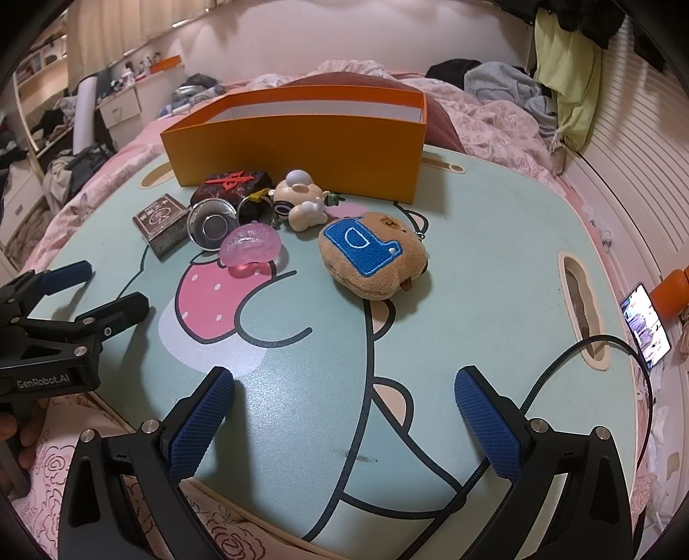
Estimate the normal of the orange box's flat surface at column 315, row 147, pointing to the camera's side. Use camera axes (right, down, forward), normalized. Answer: x=-0.24, y=0.78, z=-0.57
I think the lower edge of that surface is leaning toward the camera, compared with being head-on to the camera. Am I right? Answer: Nope
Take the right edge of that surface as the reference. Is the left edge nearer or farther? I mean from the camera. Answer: Farther
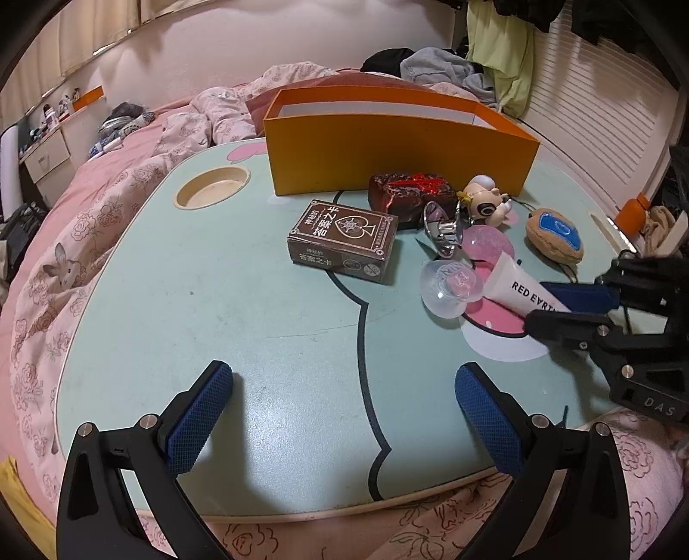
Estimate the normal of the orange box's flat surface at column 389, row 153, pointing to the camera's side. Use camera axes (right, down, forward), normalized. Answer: x=0.11, y=0.80, z=-0.60
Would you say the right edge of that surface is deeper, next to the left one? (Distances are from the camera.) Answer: Yep
